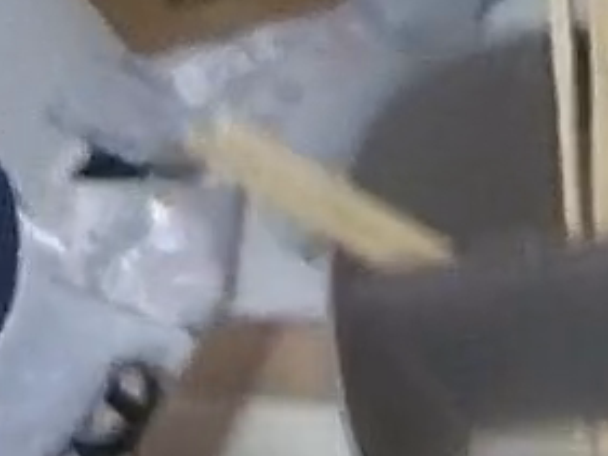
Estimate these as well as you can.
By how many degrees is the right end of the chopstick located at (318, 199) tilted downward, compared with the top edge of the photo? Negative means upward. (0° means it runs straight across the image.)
30

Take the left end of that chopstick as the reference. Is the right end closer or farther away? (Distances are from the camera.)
Farther away.

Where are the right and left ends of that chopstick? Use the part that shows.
(444, 270) and (195, 124)

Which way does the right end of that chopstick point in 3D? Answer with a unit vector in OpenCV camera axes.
(0.83, 0.48, 0.30)

